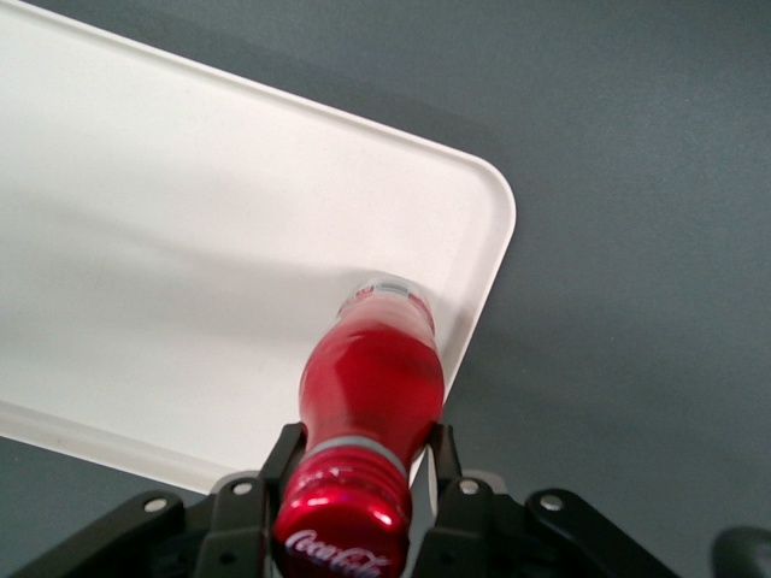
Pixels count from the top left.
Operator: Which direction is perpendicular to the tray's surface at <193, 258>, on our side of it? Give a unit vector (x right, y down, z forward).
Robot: (-0.02, 0.27, -0.96)
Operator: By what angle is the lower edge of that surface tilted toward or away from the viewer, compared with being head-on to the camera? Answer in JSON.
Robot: {"direction": "away", "degrees": 13}
